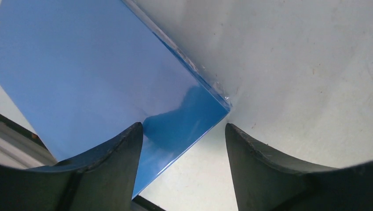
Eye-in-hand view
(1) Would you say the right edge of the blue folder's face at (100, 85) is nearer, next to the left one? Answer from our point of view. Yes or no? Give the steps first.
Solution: Normal (right, down, forward): (-0.31, 0.17, -0.94)
Result: Yes.
